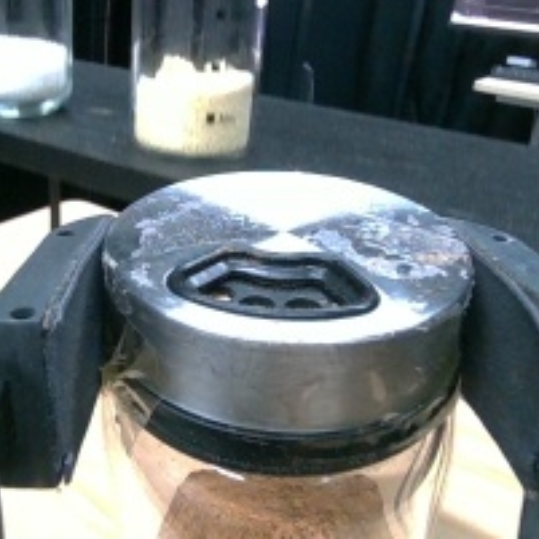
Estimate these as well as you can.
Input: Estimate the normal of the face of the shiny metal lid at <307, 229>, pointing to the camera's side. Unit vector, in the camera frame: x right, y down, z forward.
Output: x=0.06, y=-0.84, z=-0.53
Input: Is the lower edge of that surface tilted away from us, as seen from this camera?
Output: nope
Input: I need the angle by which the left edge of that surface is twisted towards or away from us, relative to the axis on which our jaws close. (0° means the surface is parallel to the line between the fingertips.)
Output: towards us by 1 degree
